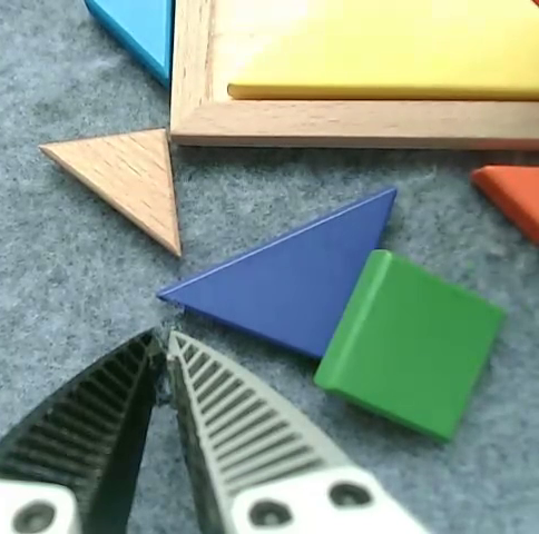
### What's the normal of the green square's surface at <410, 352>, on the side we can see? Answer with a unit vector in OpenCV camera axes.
[0.31, 0.01, -0.95]

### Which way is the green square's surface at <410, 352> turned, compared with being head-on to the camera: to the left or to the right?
right

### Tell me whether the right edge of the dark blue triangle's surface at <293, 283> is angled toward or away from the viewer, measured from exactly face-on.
away

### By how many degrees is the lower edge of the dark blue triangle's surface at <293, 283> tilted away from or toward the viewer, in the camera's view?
toward by 2°

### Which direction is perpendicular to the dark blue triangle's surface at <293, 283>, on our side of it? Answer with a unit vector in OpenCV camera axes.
[0.10, -0.07, -0.99]

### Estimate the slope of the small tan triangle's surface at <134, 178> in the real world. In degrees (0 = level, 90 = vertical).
4°

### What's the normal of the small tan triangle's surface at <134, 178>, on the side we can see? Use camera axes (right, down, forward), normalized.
[0.14, -0.06, -0.99]

